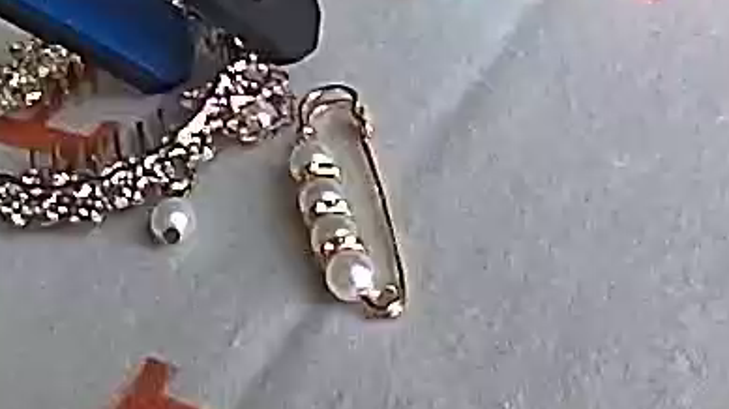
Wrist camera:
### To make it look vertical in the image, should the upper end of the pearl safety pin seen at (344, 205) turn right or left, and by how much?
turn it right by 15°

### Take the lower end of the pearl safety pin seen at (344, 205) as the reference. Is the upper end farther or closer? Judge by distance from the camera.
farther

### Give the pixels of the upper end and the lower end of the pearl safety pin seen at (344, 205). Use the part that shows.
(313, 88) and (376, 323)

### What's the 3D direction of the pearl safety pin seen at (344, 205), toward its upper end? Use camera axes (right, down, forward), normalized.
[-0.18, -0.64, 0.74]

